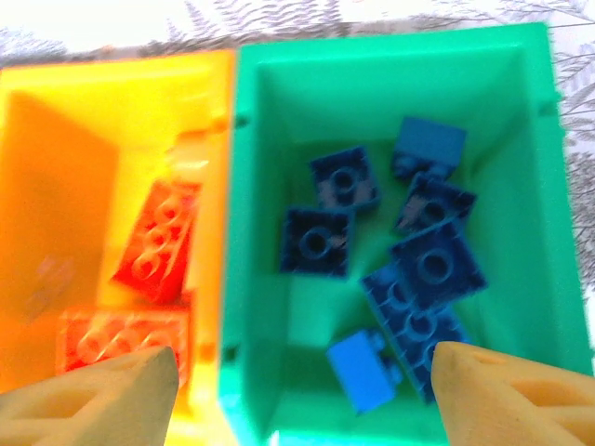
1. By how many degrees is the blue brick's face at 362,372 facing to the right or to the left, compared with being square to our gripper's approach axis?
Left by 9 deg
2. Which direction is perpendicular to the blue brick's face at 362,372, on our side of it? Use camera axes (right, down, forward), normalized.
x=-0.14, y=-0.23, z=-0.96
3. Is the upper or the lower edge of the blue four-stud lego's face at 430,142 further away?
Upper
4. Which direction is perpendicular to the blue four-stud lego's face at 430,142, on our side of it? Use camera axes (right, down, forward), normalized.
x=-0.16, y=-0.13, z=-0.98
